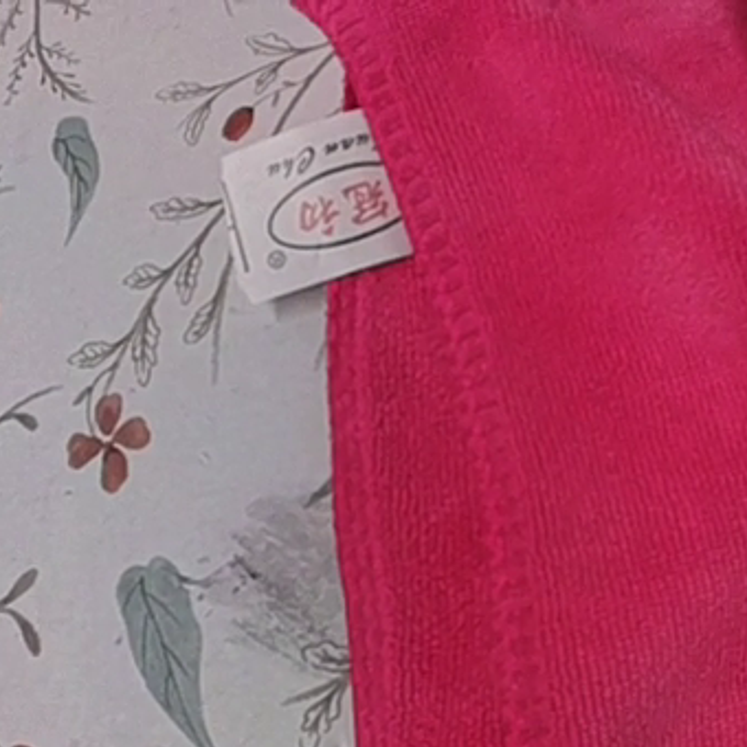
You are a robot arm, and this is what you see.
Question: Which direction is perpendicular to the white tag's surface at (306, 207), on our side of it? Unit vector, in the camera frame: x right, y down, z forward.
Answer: (-0.24, -0.34, -0.91)

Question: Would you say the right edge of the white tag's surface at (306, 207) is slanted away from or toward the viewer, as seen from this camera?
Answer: toward

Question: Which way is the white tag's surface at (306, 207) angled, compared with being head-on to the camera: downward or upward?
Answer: up

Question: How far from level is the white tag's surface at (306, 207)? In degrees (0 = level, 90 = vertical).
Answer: 6°

